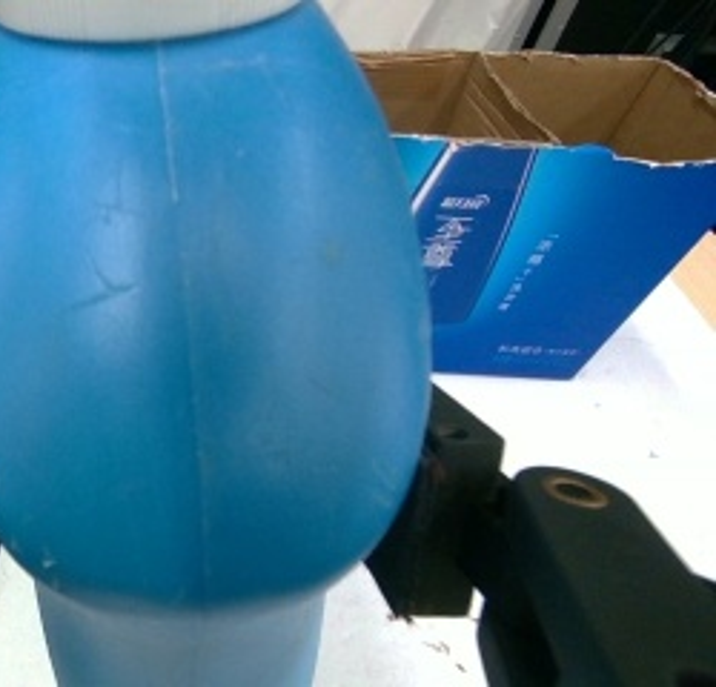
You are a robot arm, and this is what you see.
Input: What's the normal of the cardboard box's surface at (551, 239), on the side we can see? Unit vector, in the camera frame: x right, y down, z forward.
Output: x=0.16, y=0.75, z=-0.64
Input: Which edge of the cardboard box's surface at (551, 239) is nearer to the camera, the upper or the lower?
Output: upper
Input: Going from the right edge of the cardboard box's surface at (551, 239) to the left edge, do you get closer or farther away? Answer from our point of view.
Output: closer
